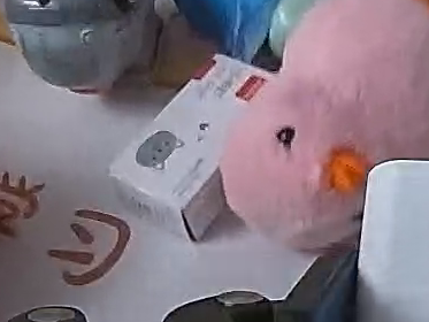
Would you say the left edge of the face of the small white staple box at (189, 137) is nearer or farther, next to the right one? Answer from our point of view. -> farther
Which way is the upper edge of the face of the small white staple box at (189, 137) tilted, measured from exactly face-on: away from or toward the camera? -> away
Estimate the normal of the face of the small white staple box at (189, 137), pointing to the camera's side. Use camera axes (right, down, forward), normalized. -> x=-0.26, y=-0.63, z=-0.73
